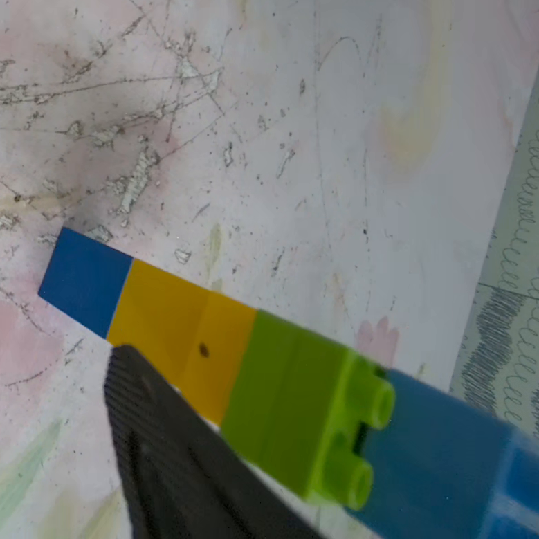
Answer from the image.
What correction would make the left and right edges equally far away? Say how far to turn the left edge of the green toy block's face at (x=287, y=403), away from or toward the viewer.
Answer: Turn it 25° toward the viewer
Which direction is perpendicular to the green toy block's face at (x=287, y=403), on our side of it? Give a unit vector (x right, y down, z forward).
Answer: x=-0.44, y=-0.23, z=-0.87
